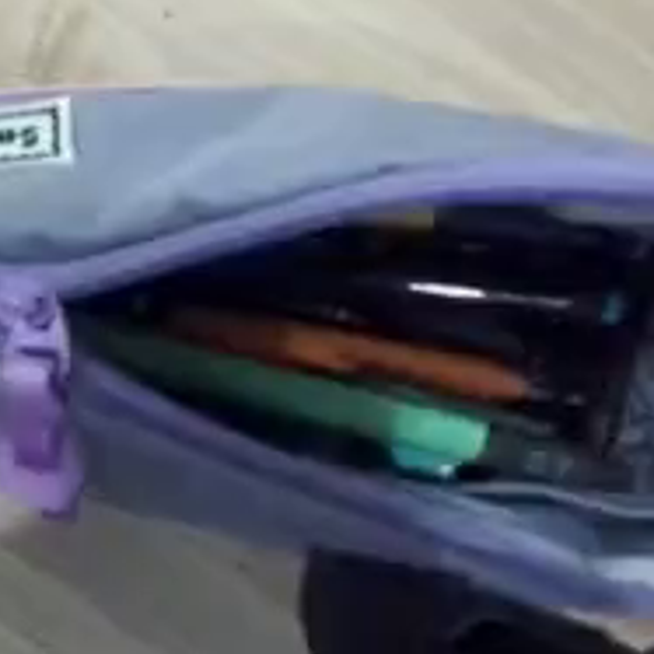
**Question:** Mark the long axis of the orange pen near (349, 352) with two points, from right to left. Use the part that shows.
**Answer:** (541, 388) and (168, 319)

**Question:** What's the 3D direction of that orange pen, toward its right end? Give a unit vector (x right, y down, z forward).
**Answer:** [0.95, 0.19, 0.26]

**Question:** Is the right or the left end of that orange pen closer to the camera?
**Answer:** The left end

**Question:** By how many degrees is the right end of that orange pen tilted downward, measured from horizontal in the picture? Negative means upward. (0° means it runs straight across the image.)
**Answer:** 10

